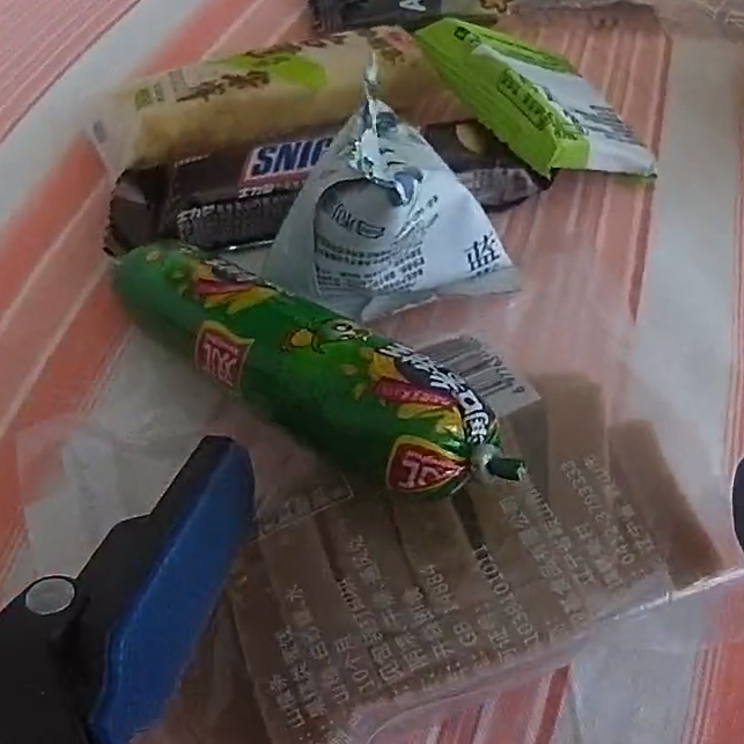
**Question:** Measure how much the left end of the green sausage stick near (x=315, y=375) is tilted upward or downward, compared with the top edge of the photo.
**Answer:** 30 degrees upward

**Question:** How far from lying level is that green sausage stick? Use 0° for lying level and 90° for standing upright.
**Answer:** 16 degrees

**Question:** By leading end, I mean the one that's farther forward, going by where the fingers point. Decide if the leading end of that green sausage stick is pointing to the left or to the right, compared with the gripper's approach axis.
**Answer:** to the left

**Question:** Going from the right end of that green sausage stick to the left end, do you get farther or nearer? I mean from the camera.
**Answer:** farther

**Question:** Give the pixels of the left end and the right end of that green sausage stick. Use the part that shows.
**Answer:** (x=121, y=255) and (x=516, y=483)

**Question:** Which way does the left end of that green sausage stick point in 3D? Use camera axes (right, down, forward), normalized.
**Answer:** (-0.75, -0.39, 0.53)

